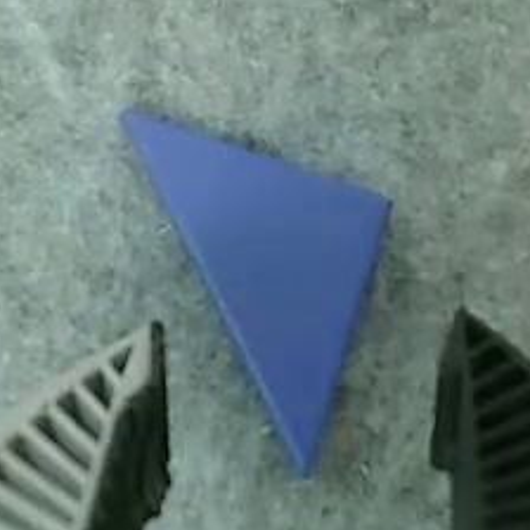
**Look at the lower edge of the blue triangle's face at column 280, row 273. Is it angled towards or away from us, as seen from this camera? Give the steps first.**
Normal (right, down, forward): [0.09, -0.16, -0.98]
Result: towards

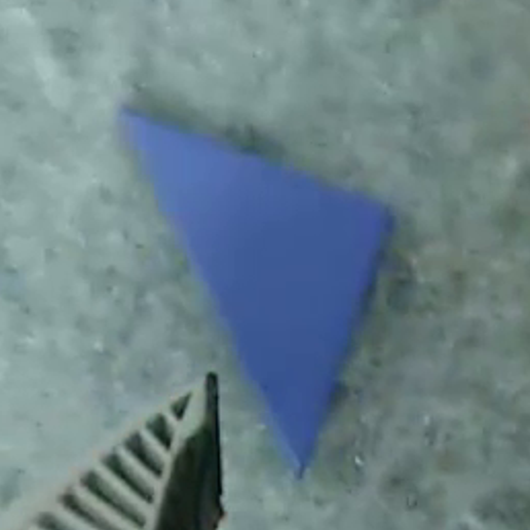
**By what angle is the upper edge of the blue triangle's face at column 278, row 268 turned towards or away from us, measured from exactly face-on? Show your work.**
Normal (right, down, forward): [0.04, 0.01, -1.00]
Result: 1° towards

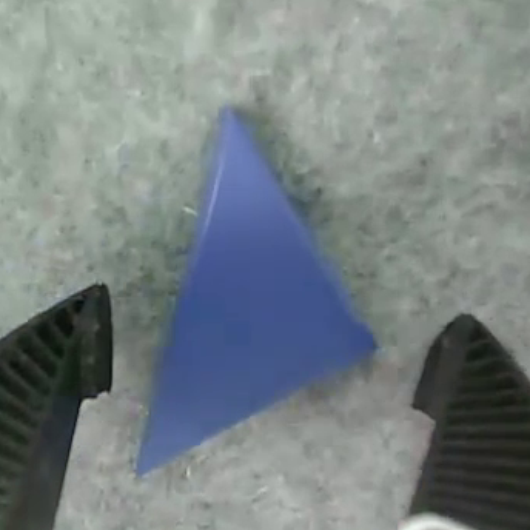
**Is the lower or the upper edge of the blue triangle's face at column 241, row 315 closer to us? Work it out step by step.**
Normal (right, down, forward): [0.07, 0.35, -0.94]
Result: upper

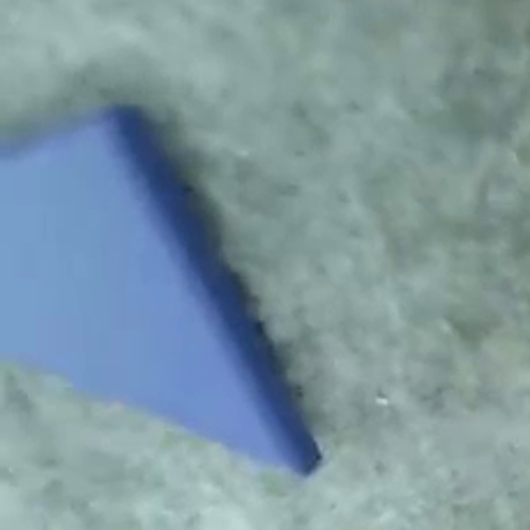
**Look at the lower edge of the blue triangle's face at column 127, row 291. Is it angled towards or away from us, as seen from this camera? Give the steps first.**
Normal (right, down, forward): [-0.34, 0.21, -0.92]
Result: away

